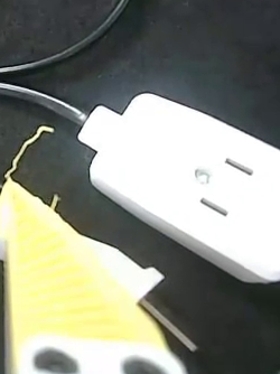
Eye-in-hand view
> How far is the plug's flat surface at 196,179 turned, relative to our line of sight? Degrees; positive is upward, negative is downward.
13
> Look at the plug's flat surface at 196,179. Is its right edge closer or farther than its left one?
Farther
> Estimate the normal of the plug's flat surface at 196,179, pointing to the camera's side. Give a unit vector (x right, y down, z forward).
(0.11, -0.21, -0.97)
